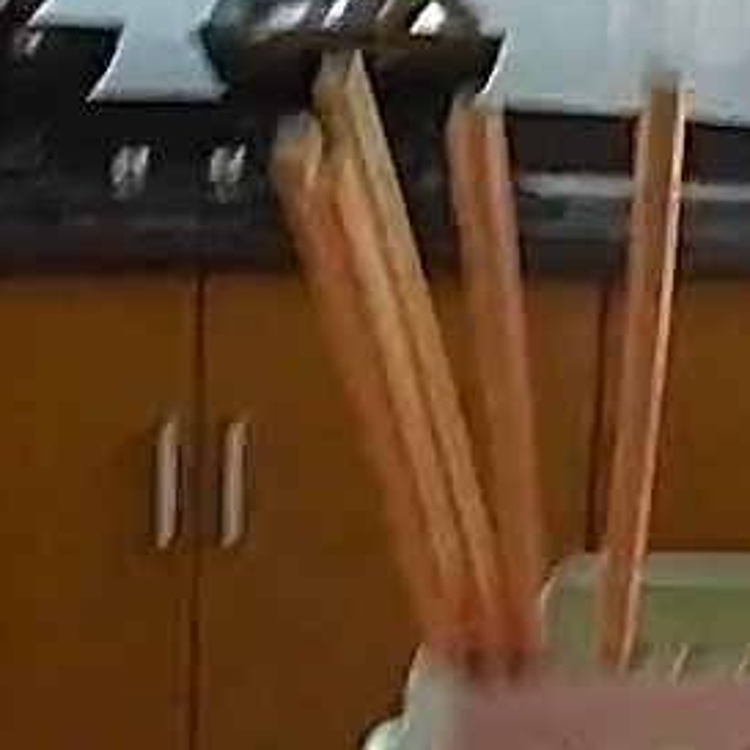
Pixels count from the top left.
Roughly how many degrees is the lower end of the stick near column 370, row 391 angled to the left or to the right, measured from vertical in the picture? 16 degrees right
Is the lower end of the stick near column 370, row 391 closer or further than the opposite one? further
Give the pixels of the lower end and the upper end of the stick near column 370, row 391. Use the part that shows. column 445, row 660 and column 288, row 125
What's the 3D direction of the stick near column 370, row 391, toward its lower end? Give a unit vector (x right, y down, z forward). x=0.23, y=0.80, z=0.56
